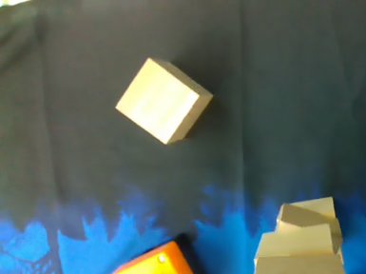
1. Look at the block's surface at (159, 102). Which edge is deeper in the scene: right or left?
Left
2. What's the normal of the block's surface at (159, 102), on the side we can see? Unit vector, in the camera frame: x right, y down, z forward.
(-0.30, 0.12, -0.95)
